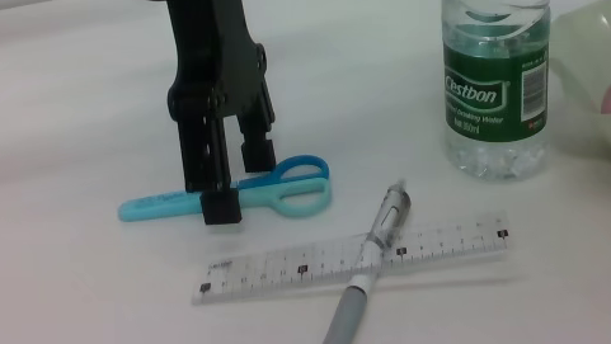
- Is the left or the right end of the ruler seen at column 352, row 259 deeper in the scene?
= The left end
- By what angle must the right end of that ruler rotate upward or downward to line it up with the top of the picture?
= Turn it 10 degrees downward
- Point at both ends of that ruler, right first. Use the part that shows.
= column 509, row 232 and column 192, row 287
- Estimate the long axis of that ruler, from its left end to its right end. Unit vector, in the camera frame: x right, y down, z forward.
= x=0.96, y=-0.17, z=-0.20
